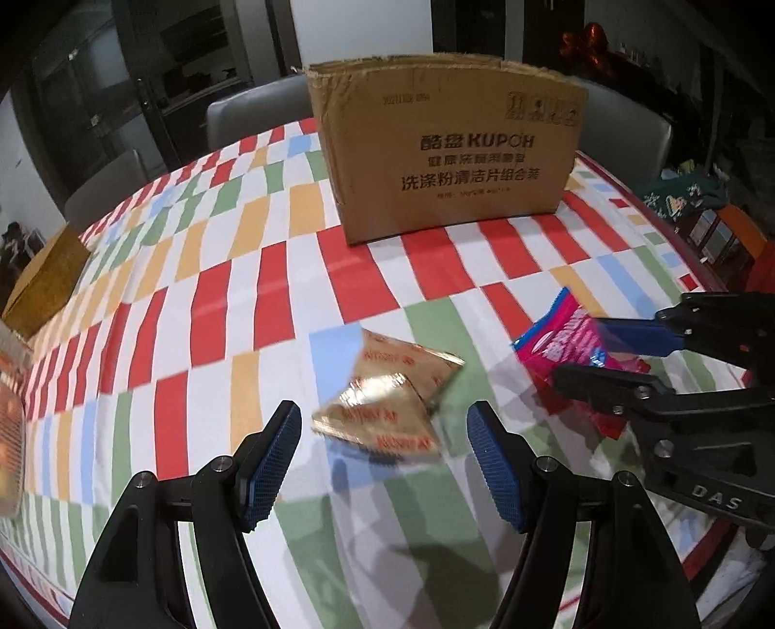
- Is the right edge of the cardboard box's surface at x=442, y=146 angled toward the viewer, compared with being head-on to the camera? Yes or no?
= No
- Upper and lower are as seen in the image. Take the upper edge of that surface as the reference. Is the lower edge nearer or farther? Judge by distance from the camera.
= Farther
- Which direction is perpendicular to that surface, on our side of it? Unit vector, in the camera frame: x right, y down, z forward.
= x=0.24, y=0.79, z=-0.56
